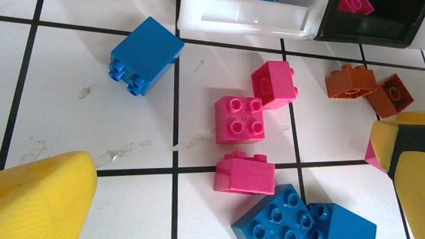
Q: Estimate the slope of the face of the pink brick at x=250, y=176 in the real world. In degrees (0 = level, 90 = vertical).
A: 4°
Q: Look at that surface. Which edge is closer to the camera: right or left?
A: left
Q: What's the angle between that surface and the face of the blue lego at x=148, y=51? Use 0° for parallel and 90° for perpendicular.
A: 4°
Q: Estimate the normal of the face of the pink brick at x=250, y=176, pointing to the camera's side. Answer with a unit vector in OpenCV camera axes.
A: (0.24, -0.20, -0.95)
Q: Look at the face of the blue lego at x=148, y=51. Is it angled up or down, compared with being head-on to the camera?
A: up
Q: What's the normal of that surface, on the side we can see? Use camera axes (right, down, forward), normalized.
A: (0.30, -0.20, -0.93)
